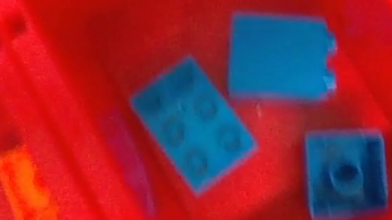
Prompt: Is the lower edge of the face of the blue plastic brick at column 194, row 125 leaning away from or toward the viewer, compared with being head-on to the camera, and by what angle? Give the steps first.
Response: Normal (right, down, forward): x=-0.12, y=-0.07, z=-0.99
Result: toward by 2°

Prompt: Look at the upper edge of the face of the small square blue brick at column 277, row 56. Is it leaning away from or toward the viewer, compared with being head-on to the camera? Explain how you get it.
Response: Normal (right, down, forward): x=-0.12, y=-0.09, z=-0.99
Result: away

